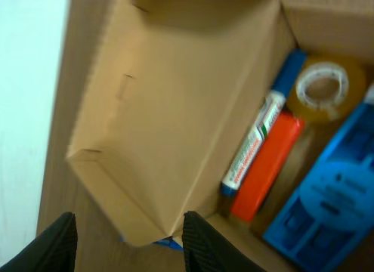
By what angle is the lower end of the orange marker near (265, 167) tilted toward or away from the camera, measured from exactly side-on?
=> 6 deg away from the camera
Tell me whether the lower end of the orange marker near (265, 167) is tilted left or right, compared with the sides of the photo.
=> left
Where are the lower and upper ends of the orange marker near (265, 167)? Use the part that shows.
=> (238, 217) and (294, 115)
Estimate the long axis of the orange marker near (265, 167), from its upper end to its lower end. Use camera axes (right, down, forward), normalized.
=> (-0.41, 0.91, 0.11)
